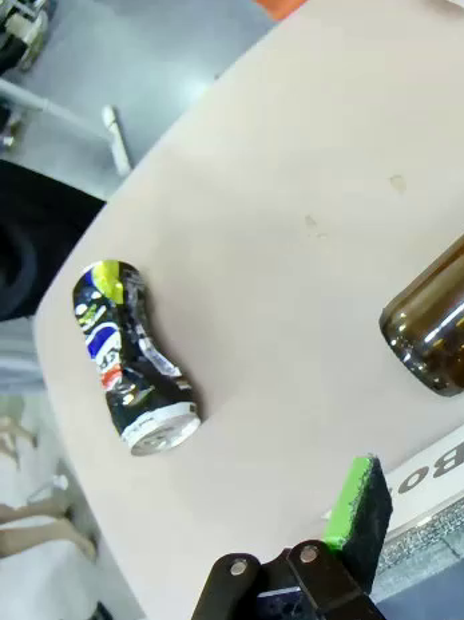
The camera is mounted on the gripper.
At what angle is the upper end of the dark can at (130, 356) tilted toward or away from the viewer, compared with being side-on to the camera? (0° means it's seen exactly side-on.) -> away from the viewer by 25°
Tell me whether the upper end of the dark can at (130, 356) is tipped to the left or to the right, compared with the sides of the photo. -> to the left
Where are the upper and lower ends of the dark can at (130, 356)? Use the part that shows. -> (97, 262) and (170, 448)
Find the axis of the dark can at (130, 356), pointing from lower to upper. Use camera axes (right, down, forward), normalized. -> [-0.42, -0.81, 0.40]
